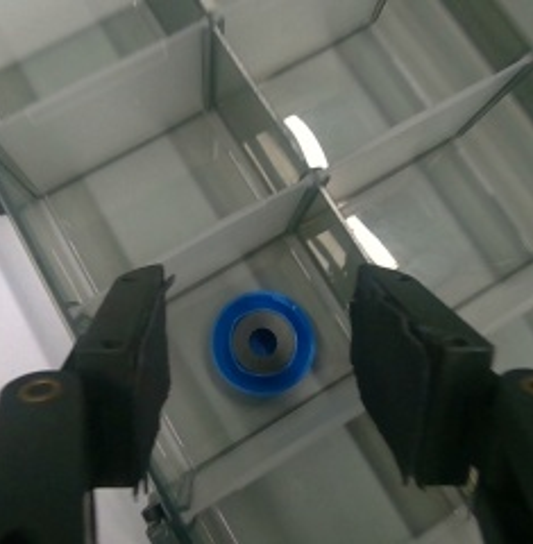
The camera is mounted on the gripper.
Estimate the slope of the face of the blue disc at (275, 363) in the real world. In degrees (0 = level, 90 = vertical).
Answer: 5°
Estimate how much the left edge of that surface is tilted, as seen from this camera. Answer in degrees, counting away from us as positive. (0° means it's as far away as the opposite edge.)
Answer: -9
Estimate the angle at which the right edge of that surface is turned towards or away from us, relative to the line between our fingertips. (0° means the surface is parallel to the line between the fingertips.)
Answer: away from us by 2°
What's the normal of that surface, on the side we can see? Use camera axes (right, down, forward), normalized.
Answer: [0.13, -0.12, -0.98]
